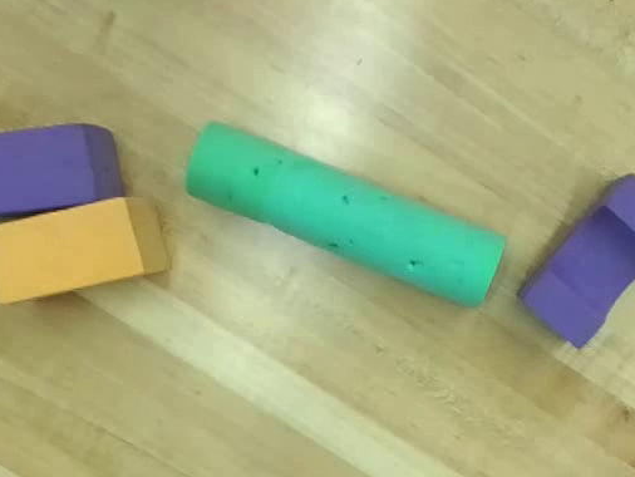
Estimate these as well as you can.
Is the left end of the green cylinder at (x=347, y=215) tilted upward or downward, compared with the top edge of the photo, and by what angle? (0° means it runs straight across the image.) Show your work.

Ends: left (x=195, y=146); right (x=492, y=280)
Result: up by 24°

